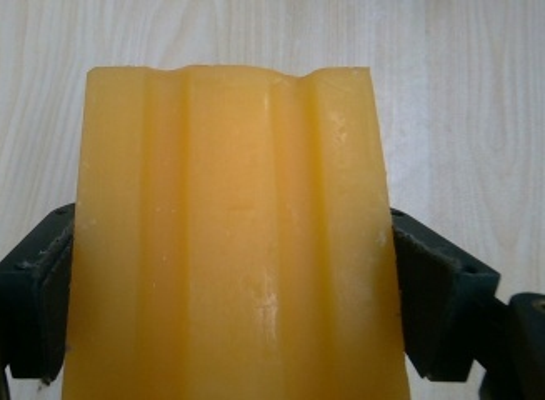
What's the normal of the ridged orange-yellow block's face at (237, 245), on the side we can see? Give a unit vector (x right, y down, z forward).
(0.20, -0.19, -0.96)
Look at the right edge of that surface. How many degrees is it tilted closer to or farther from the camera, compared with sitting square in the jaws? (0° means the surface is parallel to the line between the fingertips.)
closer by 1°
